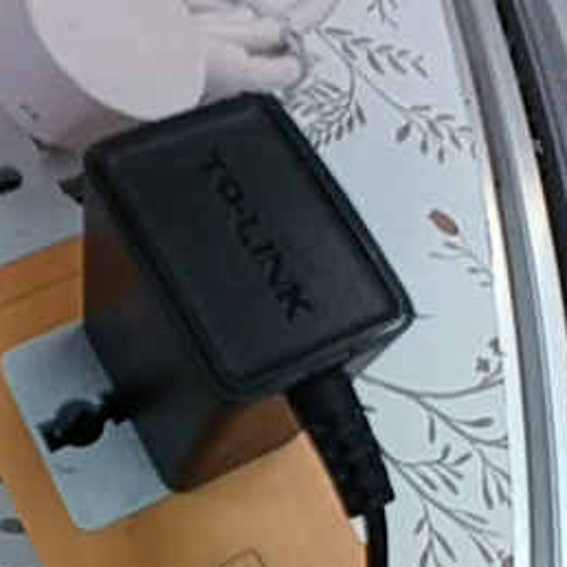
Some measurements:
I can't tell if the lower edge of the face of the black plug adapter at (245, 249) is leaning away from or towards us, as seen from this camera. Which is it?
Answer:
Towards.
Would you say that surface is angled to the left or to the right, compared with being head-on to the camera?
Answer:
Right.
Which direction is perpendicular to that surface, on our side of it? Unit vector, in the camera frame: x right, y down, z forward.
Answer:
[0.22, -0.44, -0.87]
